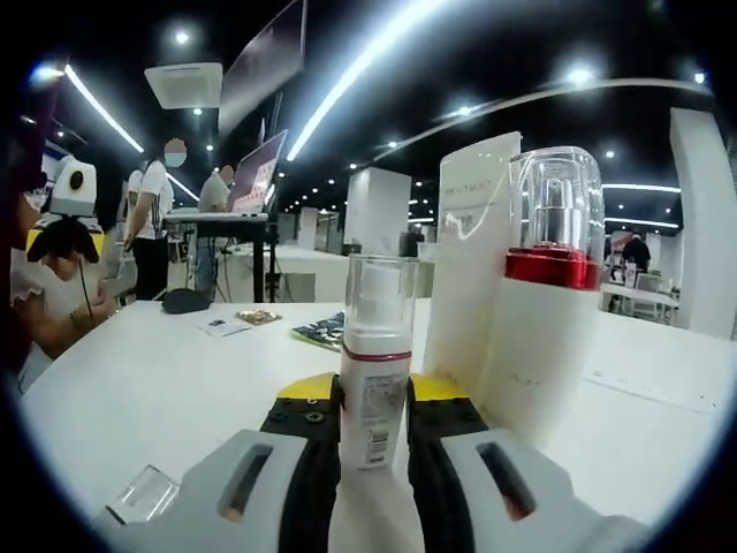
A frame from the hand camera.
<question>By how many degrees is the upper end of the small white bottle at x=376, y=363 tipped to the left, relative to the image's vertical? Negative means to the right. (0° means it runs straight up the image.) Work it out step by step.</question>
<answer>Ends: upper x=382, y=256; lower x=368, y=468
Result: -4</answer>
